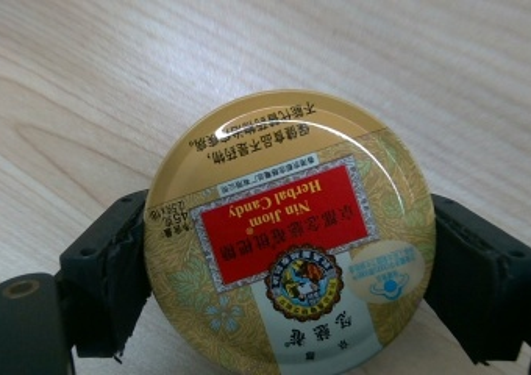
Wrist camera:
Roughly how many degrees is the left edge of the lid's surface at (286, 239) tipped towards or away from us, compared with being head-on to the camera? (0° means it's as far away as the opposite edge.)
towards us by 6 degrees
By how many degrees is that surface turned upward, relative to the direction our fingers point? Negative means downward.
19
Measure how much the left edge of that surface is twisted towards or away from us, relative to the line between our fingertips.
away from us by 1 degree
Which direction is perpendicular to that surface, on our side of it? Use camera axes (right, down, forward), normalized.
(0.04, -0.01, -1.00)
